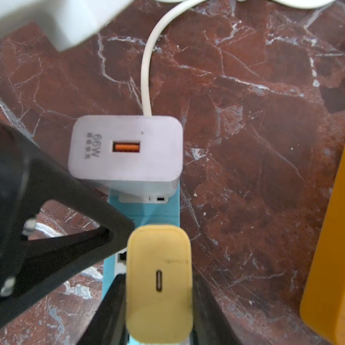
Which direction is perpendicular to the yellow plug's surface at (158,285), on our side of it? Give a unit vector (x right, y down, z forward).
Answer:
x=0.04, y=-0.20, z=-0.98
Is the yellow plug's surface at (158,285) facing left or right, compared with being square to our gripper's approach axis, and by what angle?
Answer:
2° left
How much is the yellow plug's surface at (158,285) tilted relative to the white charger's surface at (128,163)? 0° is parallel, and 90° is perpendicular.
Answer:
1°
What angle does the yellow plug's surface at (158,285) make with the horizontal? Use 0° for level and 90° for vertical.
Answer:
1°
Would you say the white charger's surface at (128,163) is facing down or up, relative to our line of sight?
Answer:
up
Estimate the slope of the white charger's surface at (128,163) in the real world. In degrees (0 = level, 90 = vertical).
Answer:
0°
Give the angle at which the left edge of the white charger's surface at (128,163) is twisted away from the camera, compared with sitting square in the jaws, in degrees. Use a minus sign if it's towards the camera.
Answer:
3
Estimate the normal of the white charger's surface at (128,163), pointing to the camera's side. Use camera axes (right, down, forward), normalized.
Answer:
x=0.02, y=-0.19, z=-0.98
